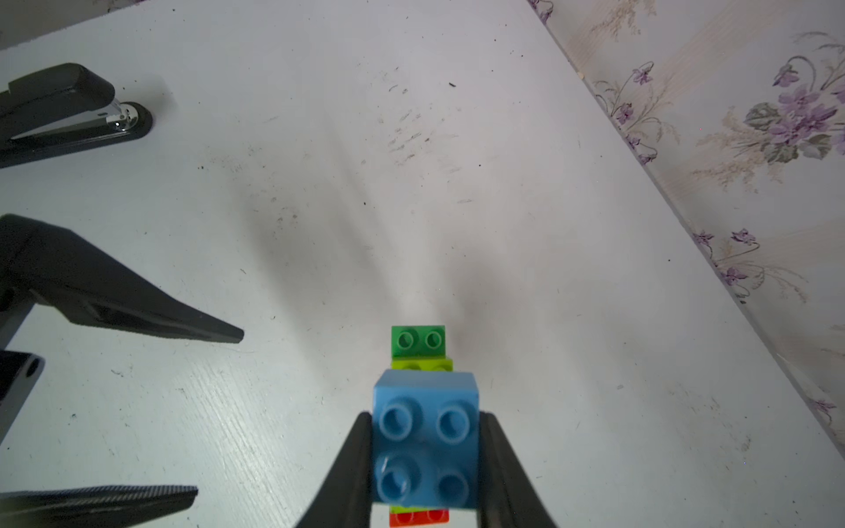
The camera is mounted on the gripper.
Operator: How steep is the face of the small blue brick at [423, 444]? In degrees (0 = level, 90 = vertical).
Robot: 9 degrees.
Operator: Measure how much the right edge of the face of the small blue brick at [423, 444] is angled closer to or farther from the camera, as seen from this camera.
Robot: 0 degrees.
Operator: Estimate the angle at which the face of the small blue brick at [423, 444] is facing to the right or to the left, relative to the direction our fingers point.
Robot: To the right by 1 degree.
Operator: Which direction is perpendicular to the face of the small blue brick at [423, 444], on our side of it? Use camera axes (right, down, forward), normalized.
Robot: [0.00, -0.11, -0.99]
